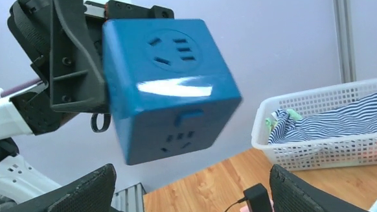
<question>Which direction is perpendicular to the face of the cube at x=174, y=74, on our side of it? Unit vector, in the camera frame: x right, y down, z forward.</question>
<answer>[0.25, -0.52, -0.81]</answer>
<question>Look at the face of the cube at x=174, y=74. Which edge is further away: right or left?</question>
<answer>right</answer>
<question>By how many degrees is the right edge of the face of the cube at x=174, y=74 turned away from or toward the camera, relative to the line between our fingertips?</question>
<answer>away by 17 degrees</answer>
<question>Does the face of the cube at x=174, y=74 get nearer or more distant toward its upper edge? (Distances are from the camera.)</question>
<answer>more distant</answer>
